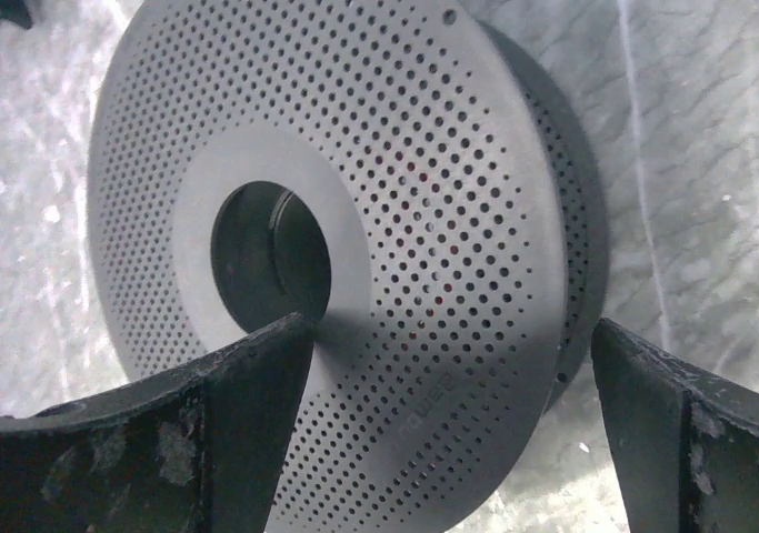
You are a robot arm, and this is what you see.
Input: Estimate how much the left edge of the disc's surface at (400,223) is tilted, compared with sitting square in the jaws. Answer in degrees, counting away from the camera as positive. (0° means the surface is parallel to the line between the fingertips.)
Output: 26
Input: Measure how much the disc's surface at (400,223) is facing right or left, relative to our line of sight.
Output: Left by 35 deg.
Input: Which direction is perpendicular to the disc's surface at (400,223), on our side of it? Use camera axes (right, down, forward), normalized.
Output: x=-0.60, y=0.14, z=-0.79
